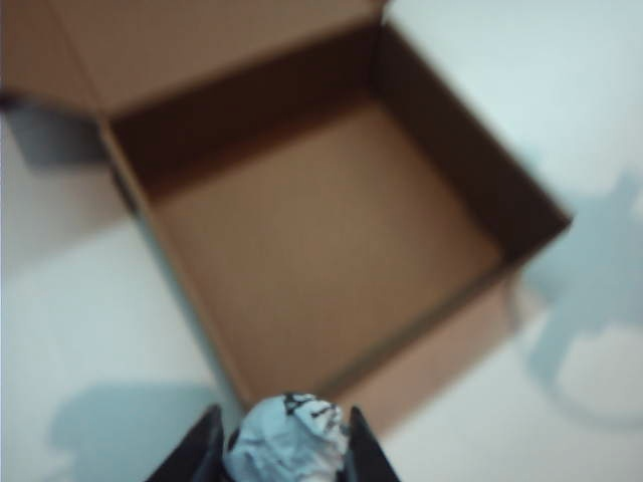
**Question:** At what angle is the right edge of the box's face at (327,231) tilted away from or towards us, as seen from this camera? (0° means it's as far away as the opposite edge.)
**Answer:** 7 deg away

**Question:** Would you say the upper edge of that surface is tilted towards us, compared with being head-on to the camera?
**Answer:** No

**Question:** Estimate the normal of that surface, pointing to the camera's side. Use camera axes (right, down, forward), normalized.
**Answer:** [0.10, -0.41, -0.91]

